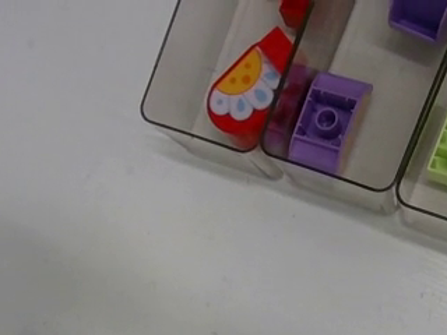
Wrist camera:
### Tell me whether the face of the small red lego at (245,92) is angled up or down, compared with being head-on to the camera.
Up

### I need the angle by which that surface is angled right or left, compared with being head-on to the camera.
19° left

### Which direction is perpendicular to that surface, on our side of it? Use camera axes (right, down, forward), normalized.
[-0.35, -0.24, -0.91]

